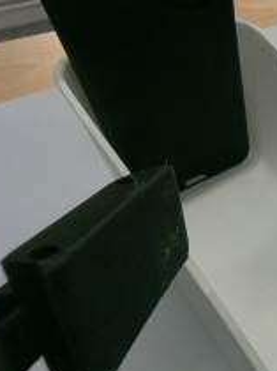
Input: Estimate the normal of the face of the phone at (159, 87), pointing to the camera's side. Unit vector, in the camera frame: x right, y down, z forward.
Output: [0.36, 0.60, -0.72]
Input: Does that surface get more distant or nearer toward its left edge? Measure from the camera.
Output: nearer
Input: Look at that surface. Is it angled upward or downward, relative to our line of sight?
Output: downward
